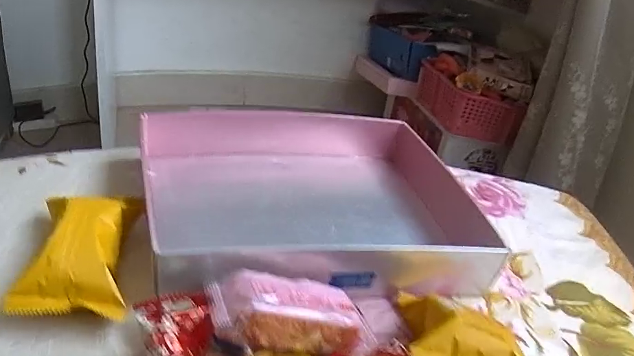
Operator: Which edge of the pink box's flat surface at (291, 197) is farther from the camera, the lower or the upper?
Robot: Upper
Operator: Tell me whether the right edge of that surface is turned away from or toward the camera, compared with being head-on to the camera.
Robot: Away
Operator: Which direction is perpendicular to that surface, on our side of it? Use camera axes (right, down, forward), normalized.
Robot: (0.18, -0.84, -0.51)
